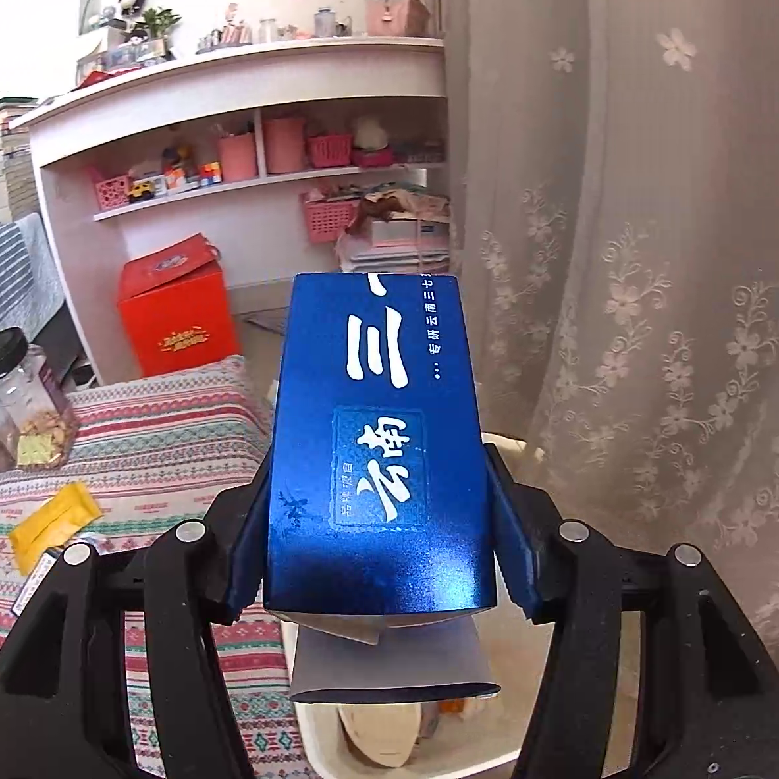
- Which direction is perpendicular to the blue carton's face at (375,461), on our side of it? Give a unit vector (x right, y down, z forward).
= x=0.10, y=-0.45, z=-0.89
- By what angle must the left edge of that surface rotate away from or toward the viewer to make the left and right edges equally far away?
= turn it away from the viewer by 4°
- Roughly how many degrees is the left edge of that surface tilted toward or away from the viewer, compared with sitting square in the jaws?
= toward by 5°
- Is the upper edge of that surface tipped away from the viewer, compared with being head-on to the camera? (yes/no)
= yes
